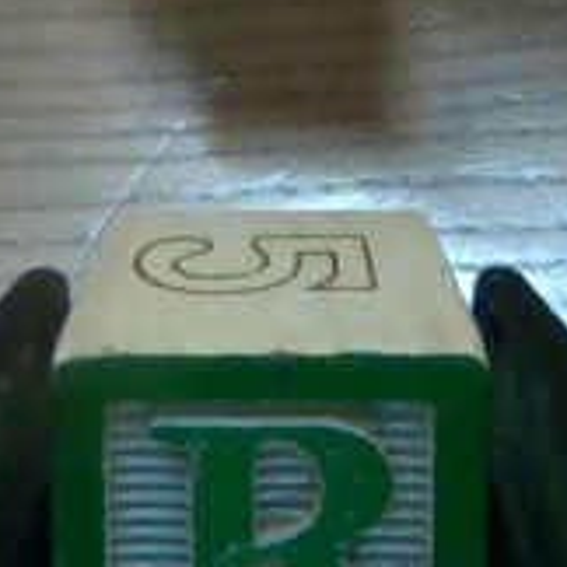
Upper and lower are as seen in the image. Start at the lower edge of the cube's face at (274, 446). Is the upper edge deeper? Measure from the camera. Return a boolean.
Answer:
False
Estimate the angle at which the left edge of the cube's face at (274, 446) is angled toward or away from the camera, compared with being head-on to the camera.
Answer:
1 deg toward the camera
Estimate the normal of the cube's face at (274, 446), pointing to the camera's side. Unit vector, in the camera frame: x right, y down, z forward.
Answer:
[0.02, 0.39, -0.92]
